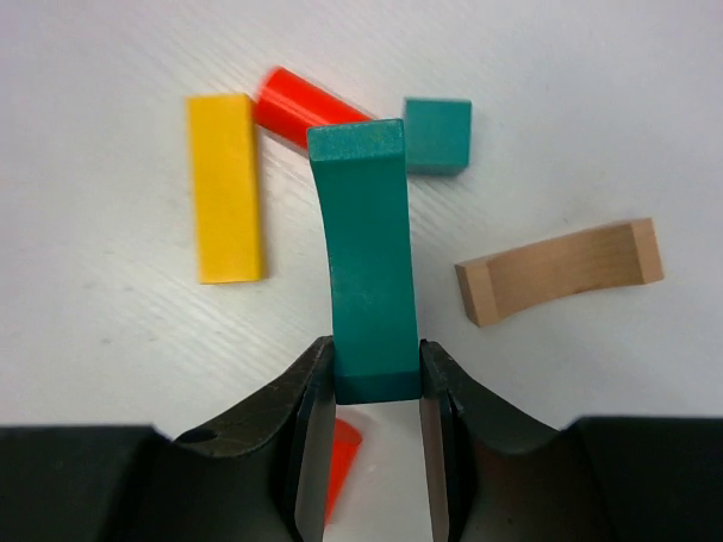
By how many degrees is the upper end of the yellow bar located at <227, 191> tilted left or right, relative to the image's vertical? left by 7 degrees
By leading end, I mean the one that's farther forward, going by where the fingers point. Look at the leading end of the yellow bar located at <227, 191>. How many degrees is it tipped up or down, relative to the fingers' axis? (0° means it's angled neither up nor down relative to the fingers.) up by 45 degrees
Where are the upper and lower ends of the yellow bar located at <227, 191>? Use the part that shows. <215, 94> and <238, 282>
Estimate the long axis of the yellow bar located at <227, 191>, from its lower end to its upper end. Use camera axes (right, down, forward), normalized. [-0.11, -0.99, -0.04]
